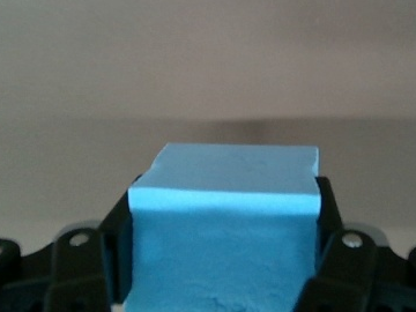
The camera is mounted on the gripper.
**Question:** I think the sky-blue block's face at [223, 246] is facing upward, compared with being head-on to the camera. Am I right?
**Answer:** No.

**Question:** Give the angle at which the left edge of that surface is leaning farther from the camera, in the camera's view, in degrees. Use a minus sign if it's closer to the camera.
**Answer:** 8

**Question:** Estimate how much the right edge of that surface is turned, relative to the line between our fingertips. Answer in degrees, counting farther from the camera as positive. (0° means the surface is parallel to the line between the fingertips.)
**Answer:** -3

